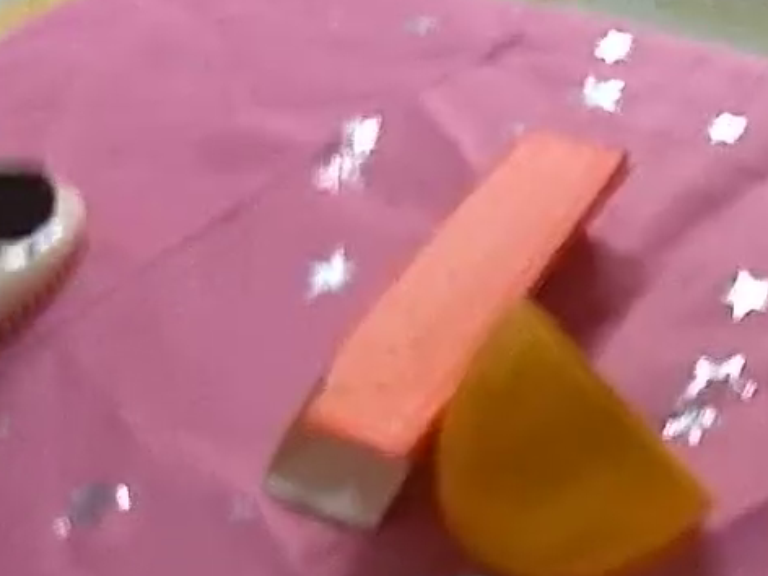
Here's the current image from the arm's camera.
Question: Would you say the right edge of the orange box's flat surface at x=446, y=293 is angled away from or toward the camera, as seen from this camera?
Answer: Toward.

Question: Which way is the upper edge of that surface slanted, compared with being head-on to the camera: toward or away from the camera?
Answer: Away.

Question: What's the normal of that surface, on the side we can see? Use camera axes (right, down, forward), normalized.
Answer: [-0.14, -0.78, -0.61]

